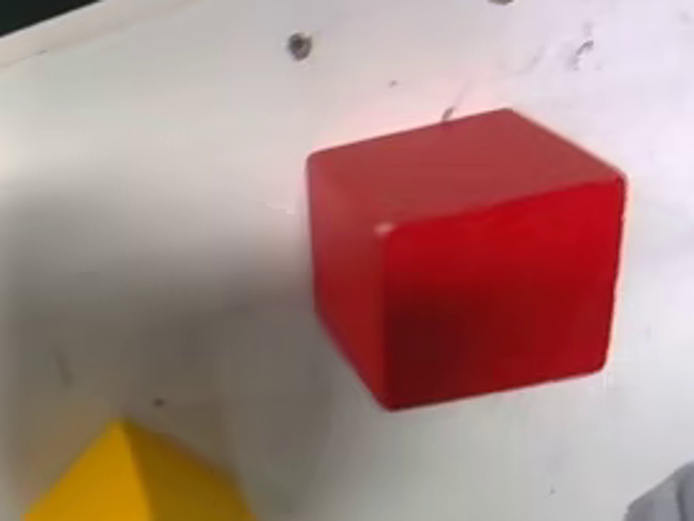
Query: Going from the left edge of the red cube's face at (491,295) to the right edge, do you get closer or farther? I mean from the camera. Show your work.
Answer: Normal (right, down, forward): x=0.33, y=0.40, z=-0.85
Result: Farther.
